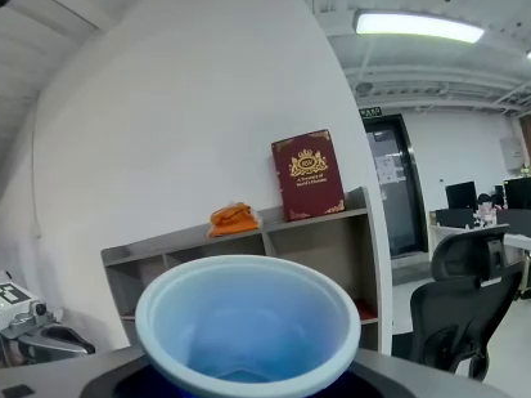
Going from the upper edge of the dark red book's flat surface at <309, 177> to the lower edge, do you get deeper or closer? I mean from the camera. Closer.
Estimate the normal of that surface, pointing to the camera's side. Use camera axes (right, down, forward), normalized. (-0.25, -0.10, -0.96)
